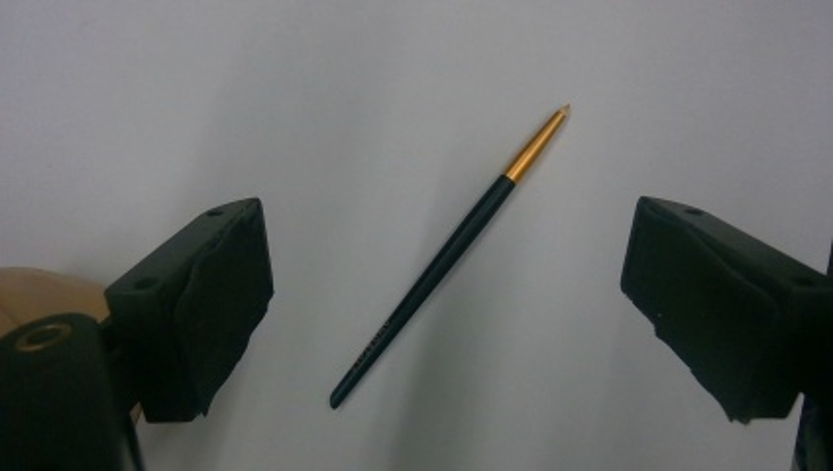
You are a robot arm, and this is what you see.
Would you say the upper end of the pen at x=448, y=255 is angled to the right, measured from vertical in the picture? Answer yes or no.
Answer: Yes.
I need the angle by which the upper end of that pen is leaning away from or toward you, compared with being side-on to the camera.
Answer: Away by 4°.
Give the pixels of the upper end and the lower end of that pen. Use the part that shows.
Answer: x=568, y=104 and x=330, y=404
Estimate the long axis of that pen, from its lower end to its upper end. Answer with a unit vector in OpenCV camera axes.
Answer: x=0.62, y=-0.78, z=0.05
